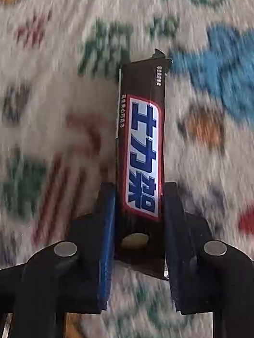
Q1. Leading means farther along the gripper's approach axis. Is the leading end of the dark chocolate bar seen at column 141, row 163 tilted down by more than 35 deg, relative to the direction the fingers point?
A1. no

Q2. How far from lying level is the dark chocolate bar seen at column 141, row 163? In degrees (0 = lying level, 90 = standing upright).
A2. 3 deg

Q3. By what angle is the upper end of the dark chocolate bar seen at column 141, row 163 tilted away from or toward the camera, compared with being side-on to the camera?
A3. 15 deg away

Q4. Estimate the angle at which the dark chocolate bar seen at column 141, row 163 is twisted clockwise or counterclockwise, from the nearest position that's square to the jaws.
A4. 4 deg clockwise

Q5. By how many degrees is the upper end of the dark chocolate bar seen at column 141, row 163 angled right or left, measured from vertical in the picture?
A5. 3 deg right

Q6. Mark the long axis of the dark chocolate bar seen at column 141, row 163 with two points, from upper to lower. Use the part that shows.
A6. column 146, row 49 and column 135, row 277

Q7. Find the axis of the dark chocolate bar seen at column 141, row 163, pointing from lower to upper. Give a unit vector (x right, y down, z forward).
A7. [0.06, -0.98, 0.21]

